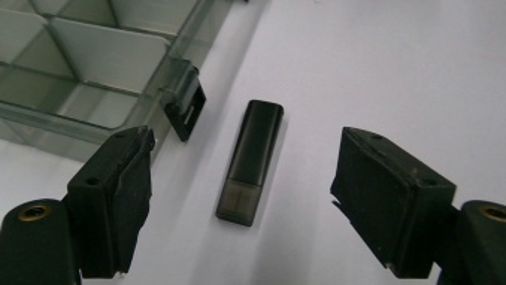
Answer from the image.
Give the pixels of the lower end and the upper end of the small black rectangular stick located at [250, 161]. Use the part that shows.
[233, 222] and [266, 101]
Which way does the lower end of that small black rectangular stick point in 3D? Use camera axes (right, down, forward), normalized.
x=-0.23, y=0.82, z=-0.53
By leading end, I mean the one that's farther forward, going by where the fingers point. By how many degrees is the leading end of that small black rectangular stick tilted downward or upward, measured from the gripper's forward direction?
up by 42 deg
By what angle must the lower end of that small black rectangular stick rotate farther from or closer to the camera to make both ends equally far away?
turn it farther from the camera by 29 deg
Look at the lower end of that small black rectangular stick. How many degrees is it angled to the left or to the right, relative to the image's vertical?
left by 16 deg
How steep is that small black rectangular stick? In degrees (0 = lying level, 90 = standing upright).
2 deg
